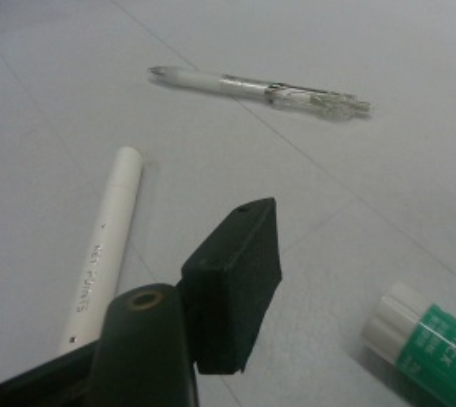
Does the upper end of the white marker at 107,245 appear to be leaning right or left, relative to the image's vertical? Right.
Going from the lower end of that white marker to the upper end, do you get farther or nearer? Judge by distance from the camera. Farther.
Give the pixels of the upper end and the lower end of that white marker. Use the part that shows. 132,147 and 78,353
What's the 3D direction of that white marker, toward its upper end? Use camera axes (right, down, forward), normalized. x=0.01, y=-0.75, z=0.66
